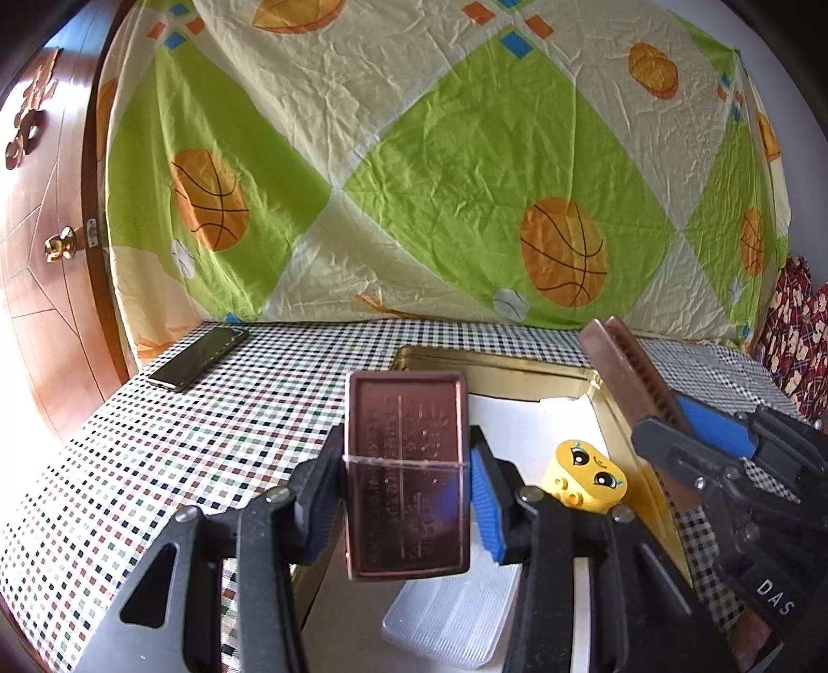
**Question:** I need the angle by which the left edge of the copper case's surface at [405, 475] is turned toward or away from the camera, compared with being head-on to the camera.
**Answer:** 6° toward the camera

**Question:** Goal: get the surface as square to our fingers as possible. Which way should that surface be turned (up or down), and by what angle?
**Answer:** Turn it 33° down

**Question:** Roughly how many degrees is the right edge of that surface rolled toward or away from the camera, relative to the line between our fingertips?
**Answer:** 5° away from the camera

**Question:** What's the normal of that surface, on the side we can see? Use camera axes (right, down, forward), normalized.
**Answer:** (0.13, -0.36, -0.92)

